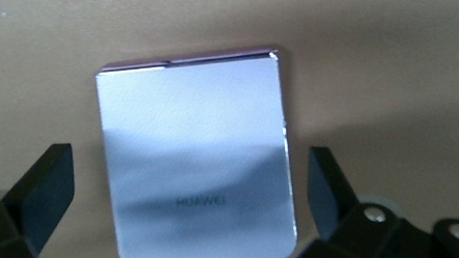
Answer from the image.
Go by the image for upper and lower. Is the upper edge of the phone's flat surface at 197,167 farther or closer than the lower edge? Closer
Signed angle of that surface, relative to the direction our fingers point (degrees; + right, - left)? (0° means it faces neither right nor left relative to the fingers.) -5
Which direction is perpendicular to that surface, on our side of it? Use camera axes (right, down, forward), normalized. x=-0.05, y=0.29, z=-0.96
